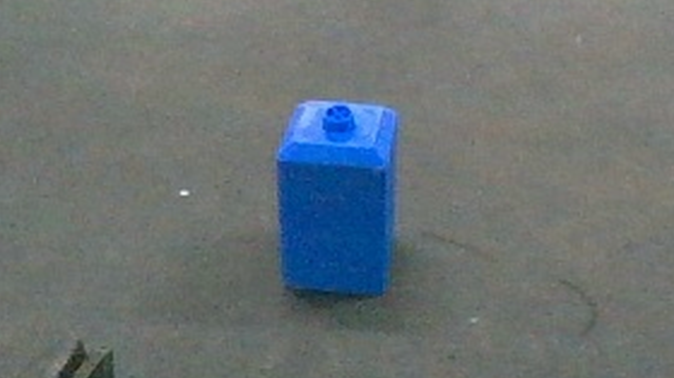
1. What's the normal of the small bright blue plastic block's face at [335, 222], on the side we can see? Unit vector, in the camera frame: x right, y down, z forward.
(-0.16, 0.55, -0.82)
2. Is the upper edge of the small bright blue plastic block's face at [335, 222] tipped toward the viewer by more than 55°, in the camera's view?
No
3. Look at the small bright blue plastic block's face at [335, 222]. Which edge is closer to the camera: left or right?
Right
